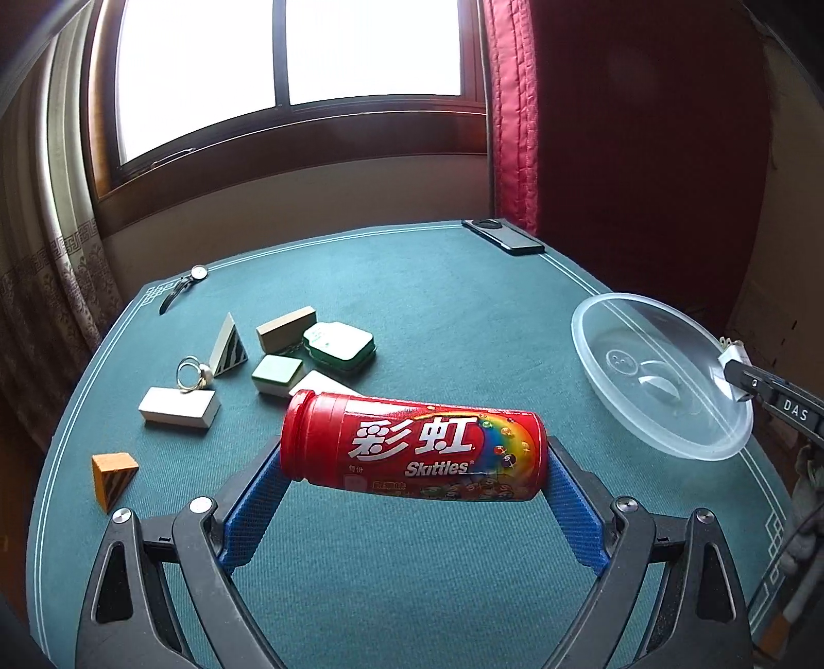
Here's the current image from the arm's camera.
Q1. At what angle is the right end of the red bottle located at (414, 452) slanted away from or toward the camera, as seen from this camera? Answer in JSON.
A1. {"direction": "away", "degrees": 4}

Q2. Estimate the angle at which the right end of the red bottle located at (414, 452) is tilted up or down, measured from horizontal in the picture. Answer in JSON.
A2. {"direction": "down", "degrees": 6}

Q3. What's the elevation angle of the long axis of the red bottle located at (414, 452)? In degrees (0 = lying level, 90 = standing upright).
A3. 7°

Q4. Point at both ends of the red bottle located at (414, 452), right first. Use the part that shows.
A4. (547, 461) and (282, 431)

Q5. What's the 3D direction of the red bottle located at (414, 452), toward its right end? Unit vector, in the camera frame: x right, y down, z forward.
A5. (0.99, 0.13, 0.00)

